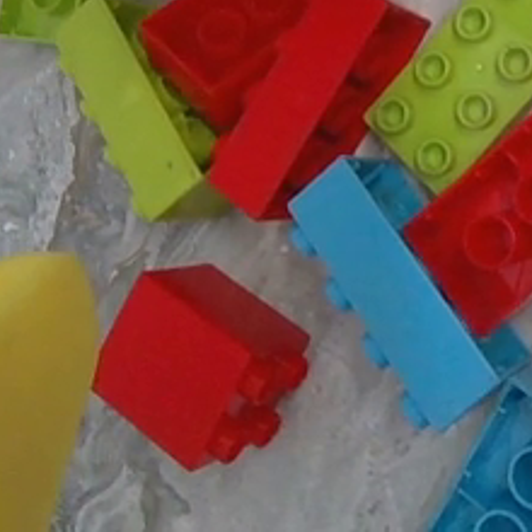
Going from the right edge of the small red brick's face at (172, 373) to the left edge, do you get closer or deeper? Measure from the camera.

Deeper

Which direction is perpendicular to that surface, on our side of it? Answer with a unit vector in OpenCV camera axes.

(-0.50, 0.06, -0.87)

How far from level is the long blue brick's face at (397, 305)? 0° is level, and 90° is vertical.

0°

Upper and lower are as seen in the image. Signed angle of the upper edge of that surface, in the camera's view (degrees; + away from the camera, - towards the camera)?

-7

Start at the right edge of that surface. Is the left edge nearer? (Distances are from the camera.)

No

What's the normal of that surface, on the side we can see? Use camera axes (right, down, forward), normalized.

(-0.50, 0.06, -0.86)

